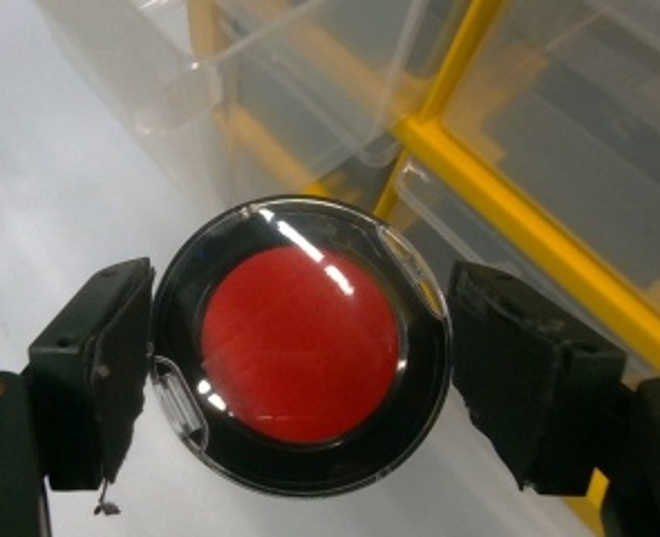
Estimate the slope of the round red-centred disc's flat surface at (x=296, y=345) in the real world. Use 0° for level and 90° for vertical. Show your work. Normal (right, down, forward): (0.12, -0.32, -0.94)
Up: (0.14, -0.40, -0.90)
Result: 5°.
